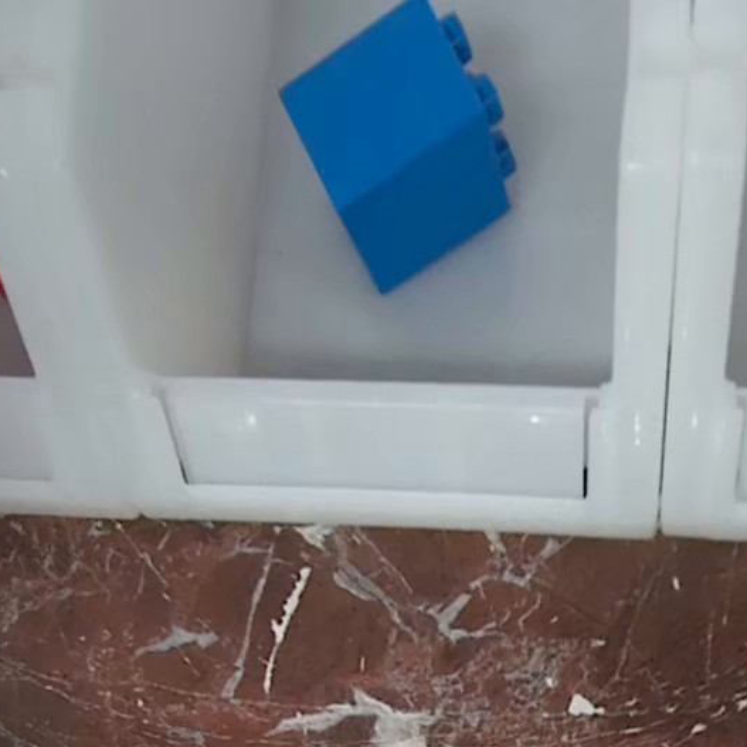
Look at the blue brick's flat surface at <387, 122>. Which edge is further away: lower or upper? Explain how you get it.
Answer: Normal (right, down, forward): [-0.30, -0.45, -0.84]
Result: the upper edge
